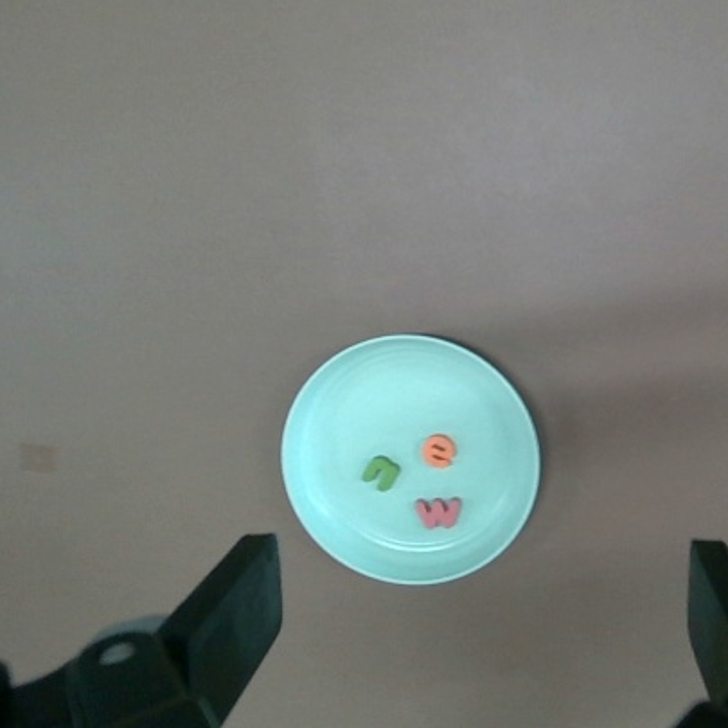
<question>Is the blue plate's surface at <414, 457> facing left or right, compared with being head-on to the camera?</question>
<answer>left</answer>
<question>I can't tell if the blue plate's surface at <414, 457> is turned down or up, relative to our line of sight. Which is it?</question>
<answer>down</answer>
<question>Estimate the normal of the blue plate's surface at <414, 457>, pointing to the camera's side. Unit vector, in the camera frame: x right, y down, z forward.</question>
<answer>(-0.30, 0.18, -0.94)</answer>
